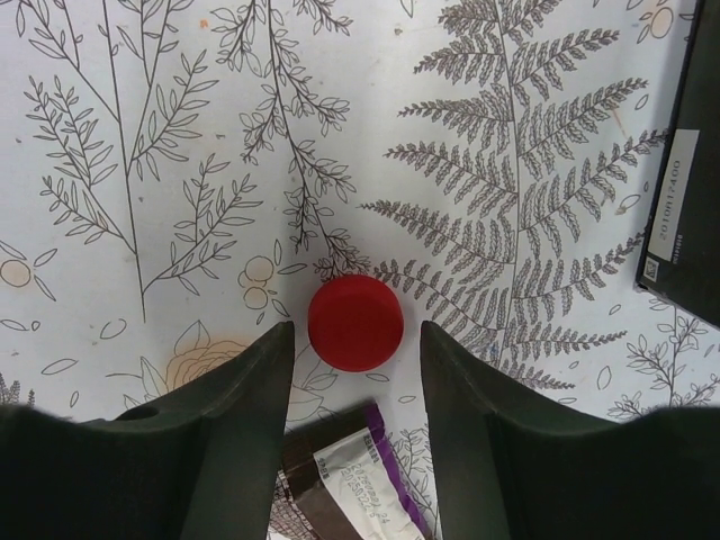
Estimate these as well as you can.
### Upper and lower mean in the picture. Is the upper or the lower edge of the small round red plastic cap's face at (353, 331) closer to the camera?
upper

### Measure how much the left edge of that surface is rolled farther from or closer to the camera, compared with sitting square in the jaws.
closer by 4°

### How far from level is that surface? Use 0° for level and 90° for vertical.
5°

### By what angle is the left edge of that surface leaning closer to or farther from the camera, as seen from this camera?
closer by 3°

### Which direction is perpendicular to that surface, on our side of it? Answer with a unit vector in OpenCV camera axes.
[0.06, 0.25, -0.97]

